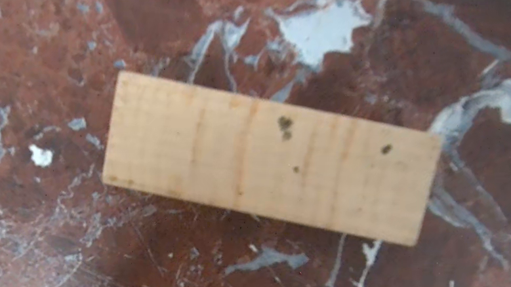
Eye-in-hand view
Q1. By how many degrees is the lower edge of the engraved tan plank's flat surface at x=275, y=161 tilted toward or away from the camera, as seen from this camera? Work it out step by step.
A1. Normal (right, down, forward): (0.14, 0.01, -0.99)
Result: 3 degrees away

